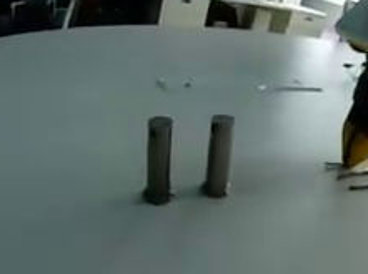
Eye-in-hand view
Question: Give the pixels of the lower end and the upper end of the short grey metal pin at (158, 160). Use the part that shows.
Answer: (158, 203) and (161, 116)

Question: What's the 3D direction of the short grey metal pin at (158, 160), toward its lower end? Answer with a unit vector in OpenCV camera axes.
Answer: (-0.08, 0.91, 0.42)

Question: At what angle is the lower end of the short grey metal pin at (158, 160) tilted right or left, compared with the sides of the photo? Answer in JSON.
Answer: {"direction": "left", "degrees": 2}

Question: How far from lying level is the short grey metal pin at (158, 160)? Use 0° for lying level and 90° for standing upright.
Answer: 88 degrees.

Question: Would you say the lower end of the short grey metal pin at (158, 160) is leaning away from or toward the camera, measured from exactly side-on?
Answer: Away.

